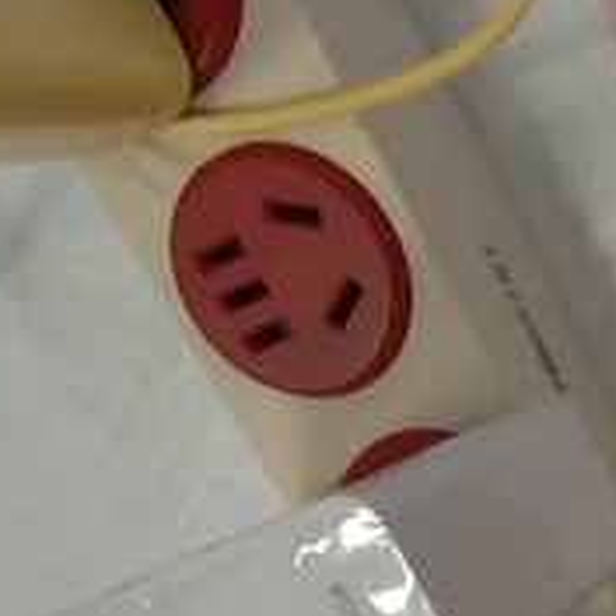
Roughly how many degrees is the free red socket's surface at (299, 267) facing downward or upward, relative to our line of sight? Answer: down by 13 degrees
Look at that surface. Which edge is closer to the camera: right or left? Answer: right
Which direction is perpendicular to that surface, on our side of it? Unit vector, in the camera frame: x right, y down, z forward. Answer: (-0.50, 0.22, -0.84)
